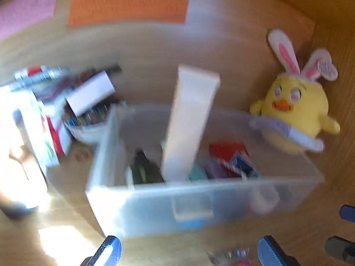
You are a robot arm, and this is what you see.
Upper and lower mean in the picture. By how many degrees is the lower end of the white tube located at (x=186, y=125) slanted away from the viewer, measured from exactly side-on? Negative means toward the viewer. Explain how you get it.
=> Ends: lower (x=171, y=182); upper (x=202, y=69)
Axis, upper to lower (right, down, forward): (-0.20, 0.86, 0.47)
Result: 28
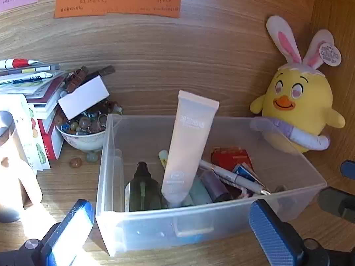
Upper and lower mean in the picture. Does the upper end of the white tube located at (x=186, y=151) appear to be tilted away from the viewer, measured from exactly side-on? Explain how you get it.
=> Ends: upper (x=201, y=95); lower (x=171, y=207)
Axis, lower to upper (right, down, forward): (0.18, -0.85, -0.50)
Result: No
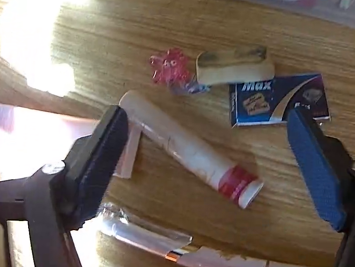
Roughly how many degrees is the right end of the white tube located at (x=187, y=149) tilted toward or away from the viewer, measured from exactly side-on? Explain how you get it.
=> Ends: right (x=254, y=198); left (x=124, y=94)
Axis, left to right (right, down, forward): (0.70, 0.57, -0.43)
Result: 24° toward
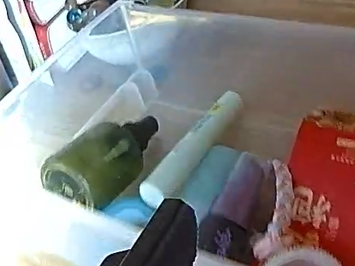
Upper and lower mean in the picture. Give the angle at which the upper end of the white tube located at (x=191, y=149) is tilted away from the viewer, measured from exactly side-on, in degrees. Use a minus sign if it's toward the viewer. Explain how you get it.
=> Ends: upper (x=238, y=95); lower (x=146, y=203)
Axis, lower to upper (right, down, forward): (0.50, -0.52, 0.70)
Result: 45
